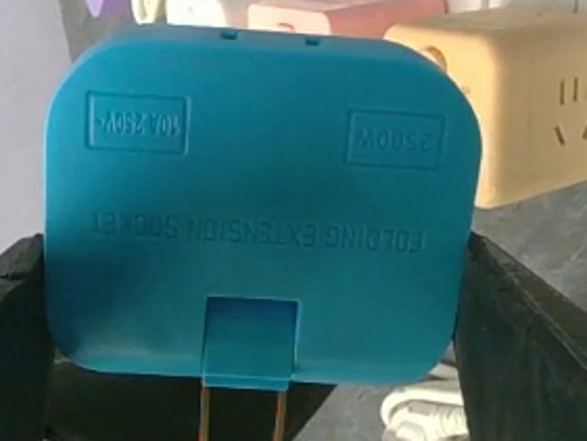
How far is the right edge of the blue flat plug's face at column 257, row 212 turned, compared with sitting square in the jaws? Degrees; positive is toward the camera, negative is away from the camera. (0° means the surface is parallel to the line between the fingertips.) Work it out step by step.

Normal (right, down, forward): [0.04, 0.36, -0.93]
Line between the fingertips: [1.00, 0.00, 0.02]
Result: -1

